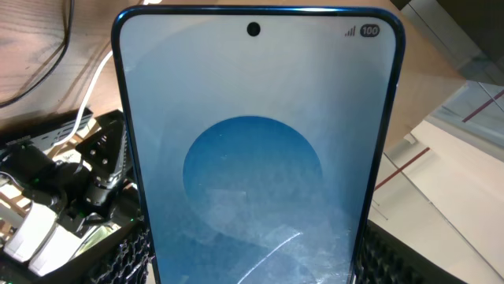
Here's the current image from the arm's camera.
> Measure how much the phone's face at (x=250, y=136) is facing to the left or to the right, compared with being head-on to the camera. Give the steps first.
Normal (right, down, forward): [-0.05, 0.36, -0.93]
Result: To the left by 3°.
